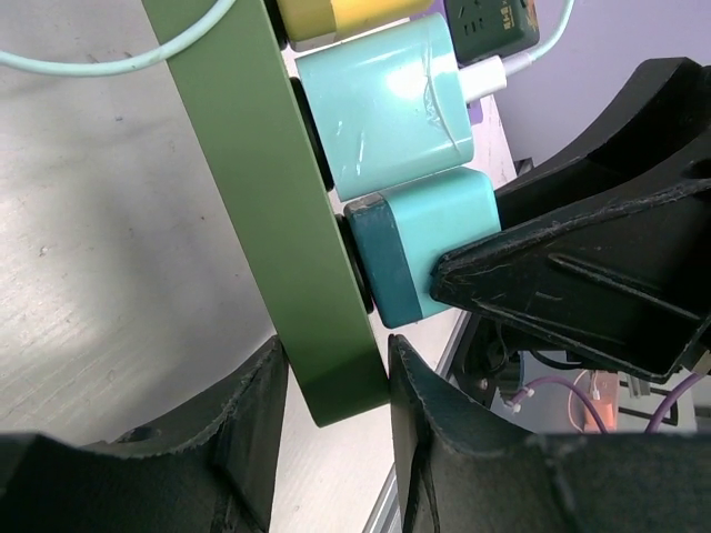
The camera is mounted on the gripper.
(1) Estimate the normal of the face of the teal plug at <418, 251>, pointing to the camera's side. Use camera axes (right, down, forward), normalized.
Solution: (0.13, 0.35, -0.93)
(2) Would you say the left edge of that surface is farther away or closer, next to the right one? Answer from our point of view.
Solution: Closer.
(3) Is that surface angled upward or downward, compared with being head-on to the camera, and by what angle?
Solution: 19° down.
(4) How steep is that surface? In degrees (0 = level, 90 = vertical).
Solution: 51°.
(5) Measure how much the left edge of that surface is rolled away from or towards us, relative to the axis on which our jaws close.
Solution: 7° towards.
